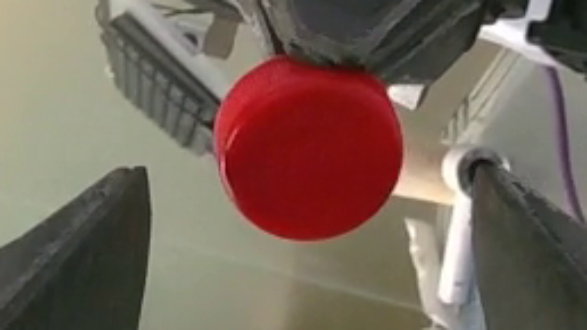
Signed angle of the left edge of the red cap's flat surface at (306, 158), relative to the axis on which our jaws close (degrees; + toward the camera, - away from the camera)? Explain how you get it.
Normal (right, down, forward): (0.01, 0.37, -0.93)
Line between the fingertips: (1.00, 0.00, -0.03)
Result: 2
